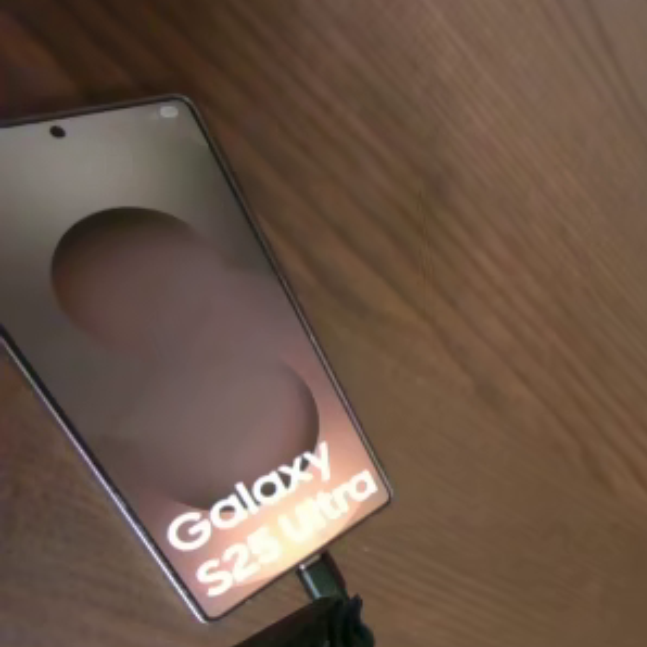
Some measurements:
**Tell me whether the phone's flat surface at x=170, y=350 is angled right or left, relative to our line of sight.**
right

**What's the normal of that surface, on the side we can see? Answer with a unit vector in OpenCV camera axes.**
[0.42, -0.04, -0.91]

